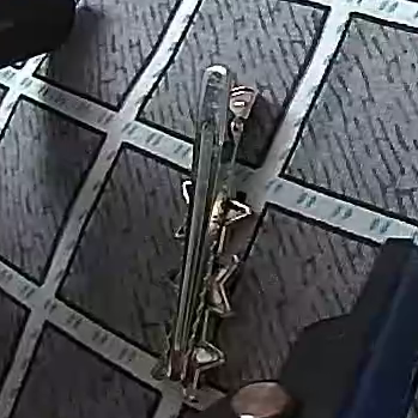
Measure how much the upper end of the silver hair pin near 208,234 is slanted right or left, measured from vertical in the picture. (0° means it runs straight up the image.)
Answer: 7 degrees right.
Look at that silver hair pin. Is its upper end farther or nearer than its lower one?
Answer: Farther.
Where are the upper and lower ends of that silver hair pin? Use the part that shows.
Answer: 233,68 and 194,401
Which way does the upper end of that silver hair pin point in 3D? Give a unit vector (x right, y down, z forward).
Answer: [0.15, -0.97, 0.20]
